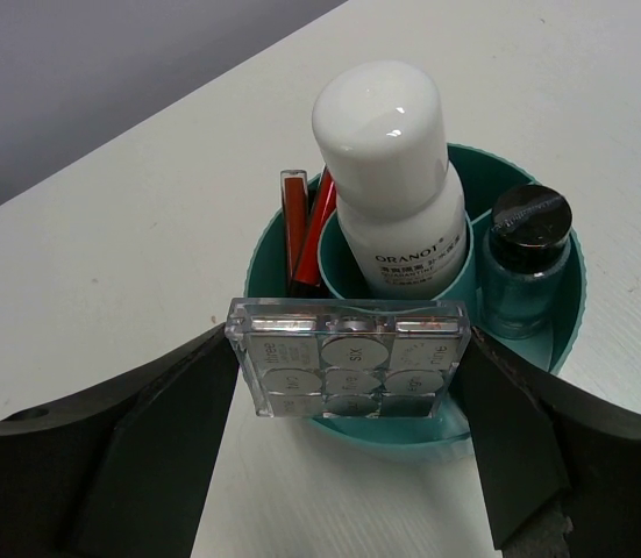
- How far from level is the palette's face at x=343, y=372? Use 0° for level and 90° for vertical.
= 78°
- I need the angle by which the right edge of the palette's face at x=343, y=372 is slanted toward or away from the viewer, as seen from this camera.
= Toward by 2°
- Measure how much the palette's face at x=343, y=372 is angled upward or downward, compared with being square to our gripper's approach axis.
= Up by 1°
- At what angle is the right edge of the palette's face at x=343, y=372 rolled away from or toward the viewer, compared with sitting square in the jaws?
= Away by 1°
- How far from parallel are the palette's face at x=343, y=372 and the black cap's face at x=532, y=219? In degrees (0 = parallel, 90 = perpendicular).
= 74°
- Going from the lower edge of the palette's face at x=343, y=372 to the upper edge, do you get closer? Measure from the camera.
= Yes
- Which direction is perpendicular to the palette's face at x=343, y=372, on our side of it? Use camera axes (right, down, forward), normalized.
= [-0.05, 0.75, -0.66]
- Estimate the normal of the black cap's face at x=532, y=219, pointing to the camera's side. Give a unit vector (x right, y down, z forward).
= [-0.32, -0.40, -0.86]
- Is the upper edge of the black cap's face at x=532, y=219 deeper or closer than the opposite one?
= Deeper
